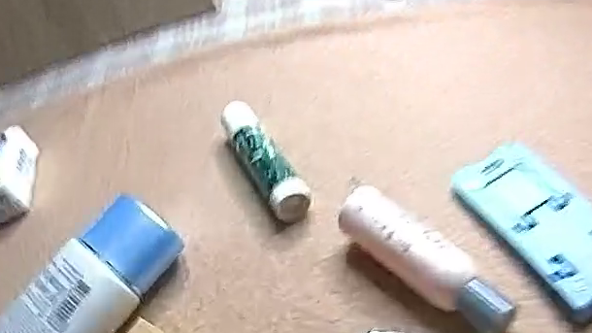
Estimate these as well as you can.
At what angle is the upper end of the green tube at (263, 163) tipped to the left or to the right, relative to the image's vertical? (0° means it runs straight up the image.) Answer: to the left by 31 degrees
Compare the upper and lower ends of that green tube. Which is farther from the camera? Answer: the upper end
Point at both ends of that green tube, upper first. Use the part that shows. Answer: (227, 104) and (298, 223)
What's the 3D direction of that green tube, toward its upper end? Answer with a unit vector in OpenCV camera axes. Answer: [-0.38, -0.62, 0.69]
